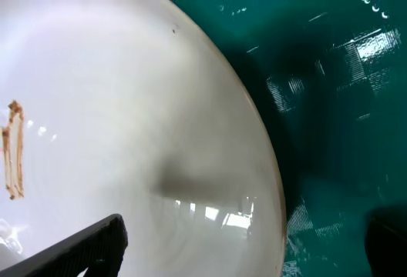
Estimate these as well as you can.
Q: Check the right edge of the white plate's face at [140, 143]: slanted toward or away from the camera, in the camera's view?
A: toward
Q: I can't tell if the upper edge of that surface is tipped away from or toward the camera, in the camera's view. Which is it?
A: toward
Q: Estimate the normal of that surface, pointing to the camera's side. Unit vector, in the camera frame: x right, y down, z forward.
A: (-0.41, 0.21, -0.89)
